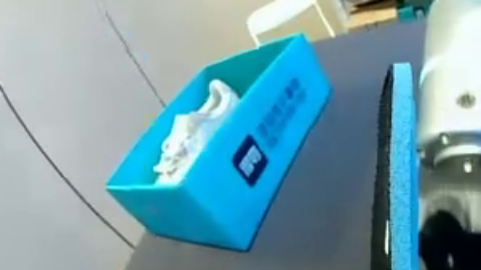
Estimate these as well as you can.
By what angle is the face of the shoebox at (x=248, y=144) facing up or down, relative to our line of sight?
7 degrees up
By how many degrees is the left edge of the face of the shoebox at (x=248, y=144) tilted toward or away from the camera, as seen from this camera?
44 degrees toward the camera
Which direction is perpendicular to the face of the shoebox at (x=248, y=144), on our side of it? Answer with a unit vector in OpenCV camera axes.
x=0.67, y=-0.10, z=-0.74
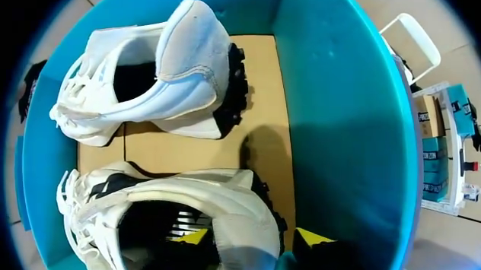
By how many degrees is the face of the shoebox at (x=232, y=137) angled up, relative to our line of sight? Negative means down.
9
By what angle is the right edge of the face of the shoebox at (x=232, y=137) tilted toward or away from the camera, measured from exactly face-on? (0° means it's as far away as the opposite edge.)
5 degrees toward the camera
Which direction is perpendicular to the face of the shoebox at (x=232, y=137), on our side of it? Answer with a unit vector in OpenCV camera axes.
x=-0.03, y=-0.17, z=-0.98
